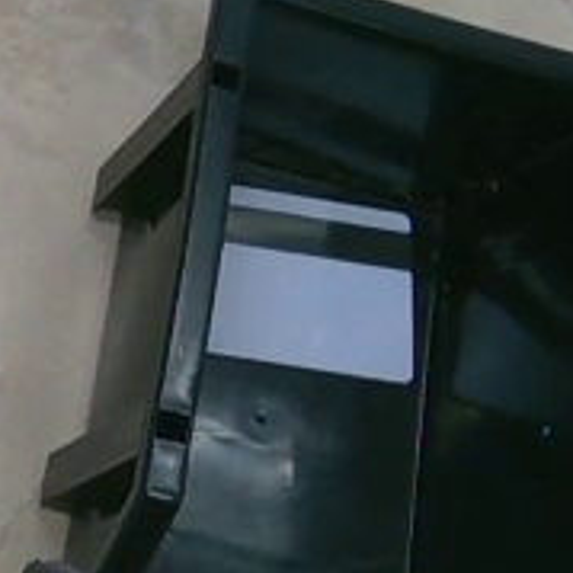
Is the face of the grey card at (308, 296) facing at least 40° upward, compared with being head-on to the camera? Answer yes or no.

No.

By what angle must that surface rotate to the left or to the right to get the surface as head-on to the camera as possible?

Turn it 30° left.

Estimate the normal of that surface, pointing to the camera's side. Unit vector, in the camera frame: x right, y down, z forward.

[0.46, -0.29, -0.84]

